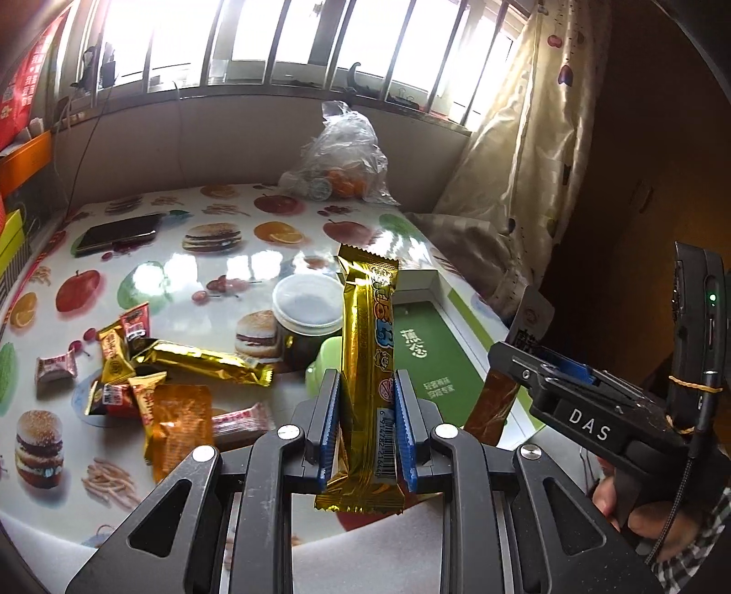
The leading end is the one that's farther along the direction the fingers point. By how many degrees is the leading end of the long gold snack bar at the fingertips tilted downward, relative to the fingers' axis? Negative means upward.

-43

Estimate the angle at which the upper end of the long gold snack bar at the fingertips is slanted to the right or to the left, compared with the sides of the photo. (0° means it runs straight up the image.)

right by 1°

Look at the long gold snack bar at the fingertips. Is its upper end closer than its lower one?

nope

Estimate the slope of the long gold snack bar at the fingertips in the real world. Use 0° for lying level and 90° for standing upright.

15°

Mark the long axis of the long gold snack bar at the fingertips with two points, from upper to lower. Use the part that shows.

(x=369, y=246) and (x=365, y=512)

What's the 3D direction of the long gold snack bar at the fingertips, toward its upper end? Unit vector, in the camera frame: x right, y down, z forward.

[0.02, -0.83, 0.55]

